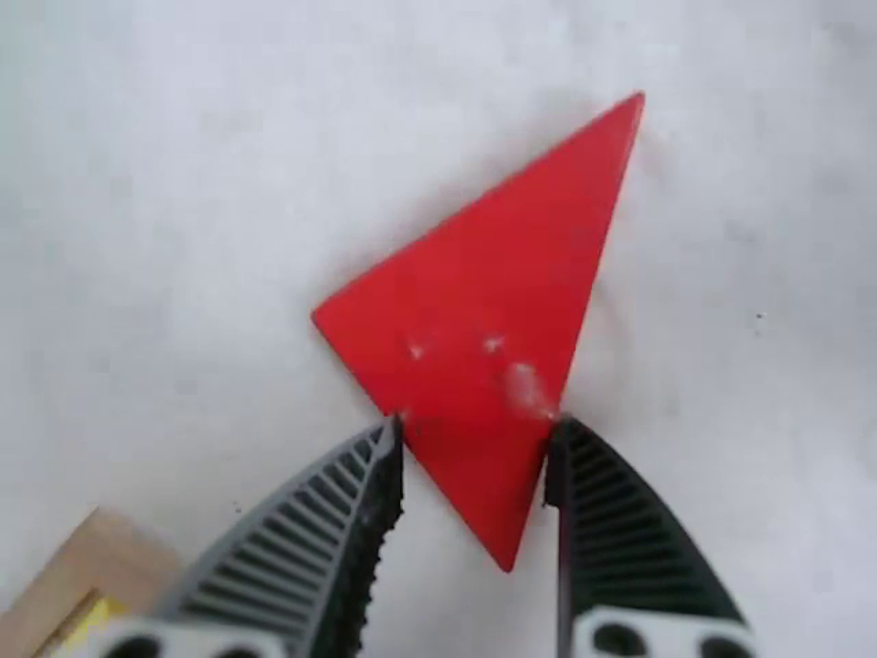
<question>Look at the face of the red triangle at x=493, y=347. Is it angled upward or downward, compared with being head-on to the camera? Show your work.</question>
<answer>Normal (right, down, forward): [-0.03, 0.26, -0.97]
Result: Down.</answer>
